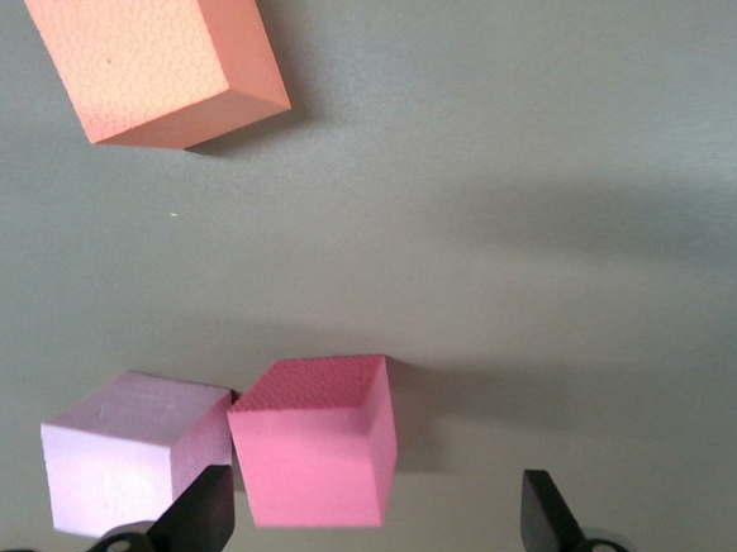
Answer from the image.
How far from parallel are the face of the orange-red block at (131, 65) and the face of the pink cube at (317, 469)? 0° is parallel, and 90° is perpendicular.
3 degrees
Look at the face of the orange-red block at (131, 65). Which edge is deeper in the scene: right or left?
the left edge
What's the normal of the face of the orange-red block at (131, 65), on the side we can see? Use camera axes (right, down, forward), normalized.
(-0.19, 0.25, -0.95)
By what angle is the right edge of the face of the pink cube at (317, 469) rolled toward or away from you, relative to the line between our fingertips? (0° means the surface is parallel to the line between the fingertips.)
toward me by 6 degrees
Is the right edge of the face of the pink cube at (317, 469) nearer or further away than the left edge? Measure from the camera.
nearer
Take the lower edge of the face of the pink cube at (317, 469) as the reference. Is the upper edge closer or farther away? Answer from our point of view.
closer
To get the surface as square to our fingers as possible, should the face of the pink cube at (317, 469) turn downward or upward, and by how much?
turn it upward by 10 degrees
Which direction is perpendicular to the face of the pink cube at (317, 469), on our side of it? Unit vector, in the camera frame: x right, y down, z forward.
(-0.18, 0.20, -0.96)
